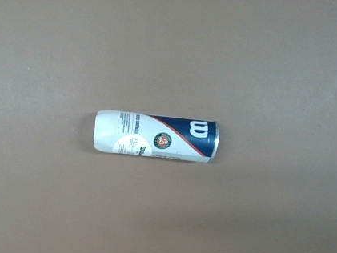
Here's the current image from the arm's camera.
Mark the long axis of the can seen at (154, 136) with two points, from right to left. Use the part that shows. (217, 146) and (94, 128)
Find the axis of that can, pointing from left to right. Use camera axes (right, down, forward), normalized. x=0.98, y=0.16, z=0.12
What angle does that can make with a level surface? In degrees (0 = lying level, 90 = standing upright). 2 degrees
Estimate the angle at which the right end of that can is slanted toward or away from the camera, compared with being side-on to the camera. Away by 5 degrees
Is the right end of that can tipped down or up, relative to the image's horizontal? Down
